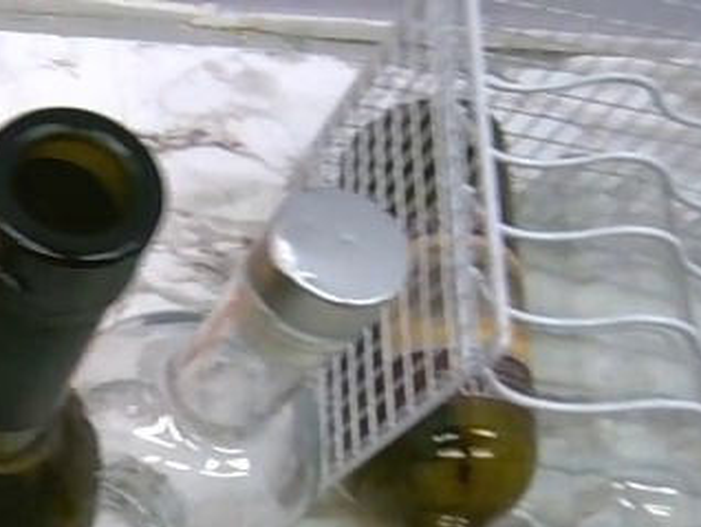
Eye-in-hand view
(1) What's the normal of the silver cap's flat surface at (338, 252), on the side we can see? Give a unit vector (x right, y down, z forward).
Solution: (0.44, -0.53, -0.73)
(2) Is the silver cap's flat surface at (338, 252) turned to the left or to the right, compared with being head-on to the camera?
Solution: Right.
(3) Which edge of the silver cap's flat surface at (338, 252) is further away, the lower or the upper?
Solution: Upper.
